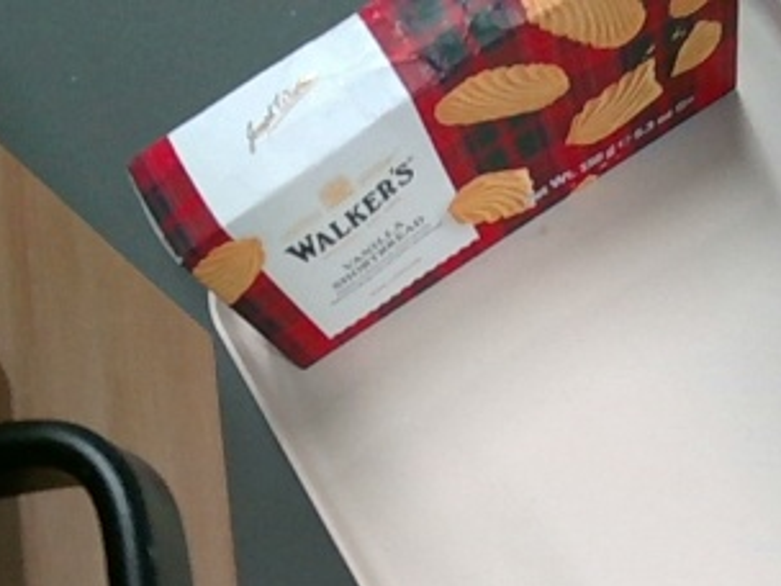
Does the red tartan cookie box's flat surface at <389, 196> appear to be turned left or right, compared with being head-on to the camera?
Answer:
right
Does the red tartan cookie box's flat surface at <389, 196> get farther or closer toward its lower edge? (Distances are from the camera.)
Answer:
farther
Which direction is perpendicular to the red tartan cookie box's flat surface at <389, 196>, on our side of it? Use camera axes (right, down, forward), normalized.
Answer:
[0.48, 0.70, -0.53]
